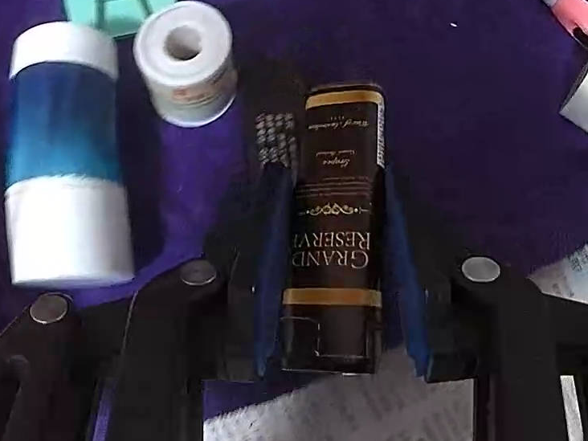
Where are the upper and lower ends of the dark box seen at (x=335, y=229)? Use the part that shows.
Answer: (x=347, y=83) and (x=322, y=374)
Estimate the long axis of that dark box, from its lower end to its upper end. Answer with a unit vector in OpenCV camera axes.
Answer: [0.11, -0.98, 0.15]
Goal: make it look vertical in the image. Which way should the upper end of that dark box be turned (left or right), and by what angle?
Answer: turn it 5 degrees left
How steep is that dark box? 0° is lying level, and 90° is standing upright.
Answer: 0 degrees
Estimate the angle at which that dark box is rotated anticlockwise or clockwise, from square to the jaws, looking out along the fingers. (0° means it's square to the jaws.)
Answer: 7 degrees clockwise
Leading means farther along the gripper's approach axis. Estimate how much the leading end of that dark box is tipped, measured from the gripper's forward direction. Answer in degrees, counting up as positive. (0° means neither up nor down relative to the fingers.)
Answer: 46
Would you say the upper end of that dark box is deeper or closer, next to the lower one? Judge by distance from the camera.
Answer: deeper
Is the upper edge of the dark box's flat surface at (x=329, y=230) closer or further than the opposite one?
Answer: further
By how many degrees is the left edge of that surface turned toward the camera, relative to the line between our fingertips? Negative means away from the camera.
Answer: -12
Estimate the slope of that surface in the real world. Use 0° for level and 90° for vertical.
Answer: 19 degrees
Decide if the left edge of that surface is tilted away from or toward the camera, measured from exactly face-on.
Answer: away from the camera
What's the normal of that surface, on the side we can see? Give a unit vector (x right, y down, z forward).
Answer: [-0.26, -0.18, -0.95]
